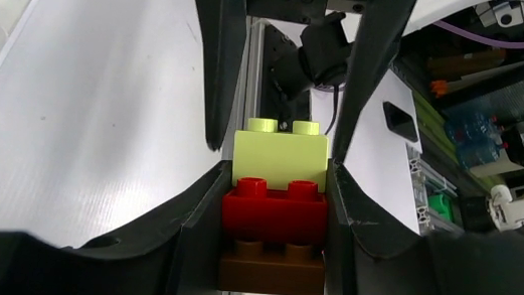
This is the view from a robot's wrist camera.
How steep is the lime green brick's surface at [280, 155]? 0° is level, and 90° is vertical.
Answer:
55°
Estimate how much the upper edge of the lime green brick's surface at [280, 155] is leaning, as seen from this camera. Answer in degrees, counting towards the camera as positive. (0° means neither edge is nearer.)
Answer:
0
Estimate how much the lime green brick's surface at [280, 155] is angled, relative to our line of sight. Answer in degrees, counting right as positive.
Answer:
-2
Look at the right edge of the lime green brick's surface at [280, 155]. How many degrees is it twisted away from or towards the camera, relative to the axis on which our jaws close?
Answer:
Towards the camera by 1°
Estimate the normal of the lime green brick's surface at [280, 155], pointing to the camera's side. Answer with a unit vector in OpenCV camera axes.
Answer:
x=-0.08, y=-0.01, z=-1.00
